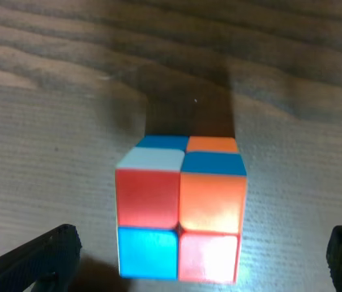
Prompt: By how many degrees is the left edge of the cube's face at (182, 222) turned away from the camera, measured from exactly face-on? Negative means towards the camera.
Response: 7

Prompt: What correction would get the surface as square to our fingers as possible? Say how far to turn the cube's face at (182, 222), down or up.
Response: Turn it down by 9 degrees.

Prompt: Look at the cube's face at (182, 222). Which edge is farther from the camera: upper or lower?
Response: The lower edge.

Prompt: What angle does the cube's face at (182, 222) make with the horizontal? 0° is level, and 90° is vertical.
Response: 1 degree.

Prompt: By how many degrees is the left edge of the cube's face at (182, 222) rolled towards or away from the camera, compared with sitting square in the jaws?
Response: Away from the camera by 2 degrees.

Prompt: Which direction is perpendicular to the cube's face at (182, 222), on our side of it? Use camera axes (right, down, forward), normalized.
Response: x=-0.15, y=0.28, z=-0.95

